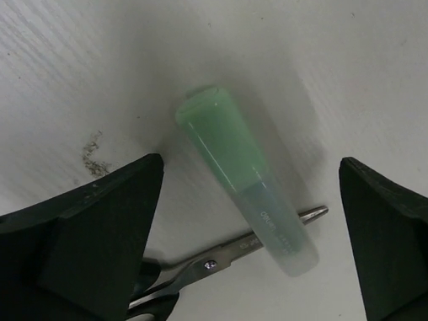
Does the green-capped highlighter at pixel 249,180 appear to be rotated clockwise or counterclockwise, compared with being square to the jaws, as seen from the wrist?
Counterclockwise
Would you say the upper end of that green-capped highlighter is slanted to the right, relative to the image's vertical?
No
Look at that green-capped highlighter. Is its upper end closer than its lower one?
Yes
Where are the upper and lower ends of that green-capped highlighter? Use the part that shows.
198,92 and 304,273
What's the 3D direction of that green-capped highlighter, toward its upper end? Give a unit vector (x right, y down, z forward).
[-0.46, -0.73, -0.51]
